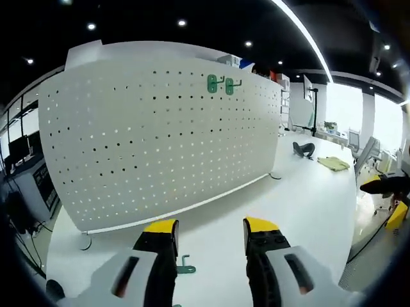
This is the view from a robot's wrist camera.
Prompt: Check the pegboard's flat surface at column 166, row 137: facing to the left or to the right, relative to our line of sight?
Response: to the right

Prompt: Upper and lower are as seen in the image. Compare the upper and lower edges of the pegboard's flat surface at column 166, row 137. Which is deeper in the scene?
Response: the lower edge

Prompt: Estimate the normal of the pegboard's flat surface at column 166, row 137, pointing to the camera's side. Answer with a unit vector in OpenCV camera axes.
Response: [0.51, 0.29, -0.81]

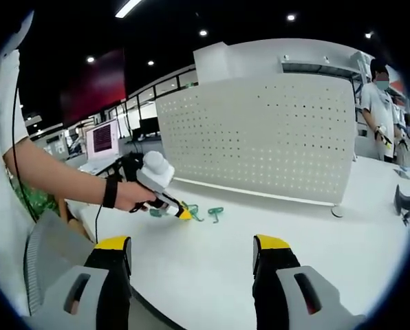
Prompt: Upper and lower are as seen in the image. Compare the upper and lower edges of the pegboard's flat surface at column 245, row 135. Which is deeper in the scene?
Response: the lower edge

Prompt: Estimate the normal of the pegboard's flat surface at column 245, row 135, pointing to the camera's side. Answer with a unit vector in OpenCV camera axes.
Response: [-0.53, 0.33, -0.78]

